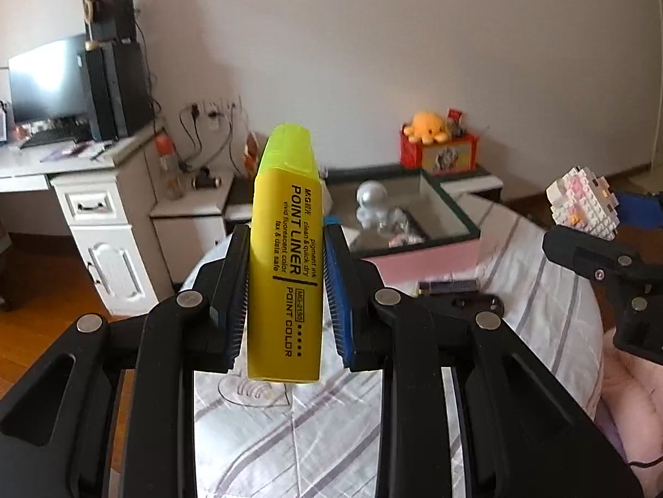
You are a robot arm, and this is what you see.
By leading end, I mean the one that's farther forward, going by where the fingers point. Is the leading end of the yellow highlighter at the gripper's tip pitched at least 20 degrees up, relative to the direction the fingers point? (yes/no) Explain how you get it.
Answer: Ends: upper (x=286, y=123); lower (x=284, y=382)
Axis, lower to upper (right, down, forward): [-0.05, -0.96, 0.27]
Fingers: [-0.14, -0.54, 0.83]
Result: yes
